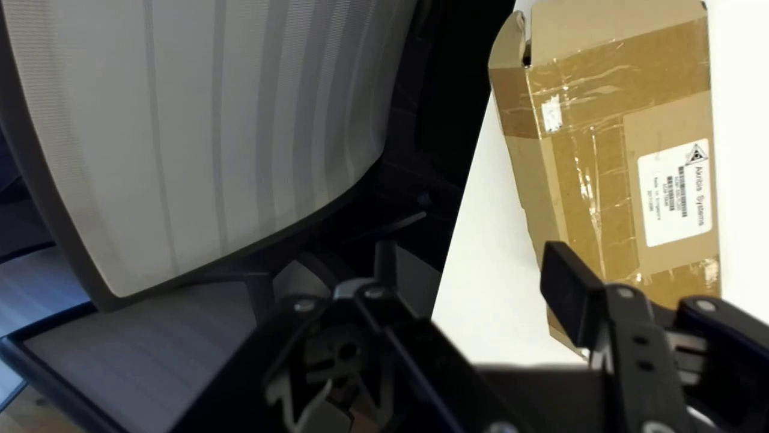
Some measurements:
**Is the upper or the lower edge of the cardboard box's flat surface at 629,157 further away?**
Lower.

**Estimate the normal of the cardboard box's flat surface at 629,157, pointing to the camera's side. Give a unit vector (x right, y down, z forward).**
(0.01, 0.36, -0.93)

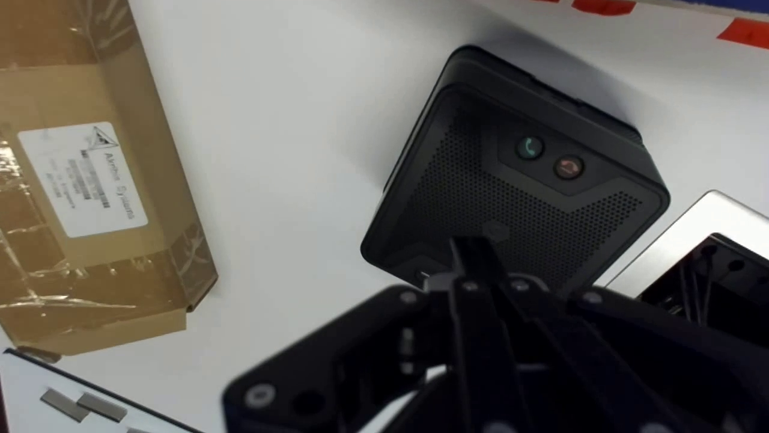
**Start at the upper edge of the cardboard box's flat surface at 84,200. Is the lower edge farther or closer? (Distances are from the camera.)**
Farther.

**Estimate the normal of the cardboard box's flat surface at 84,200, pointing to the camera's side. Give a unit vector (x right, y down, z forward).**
(0.30, 0.48, -0.82)

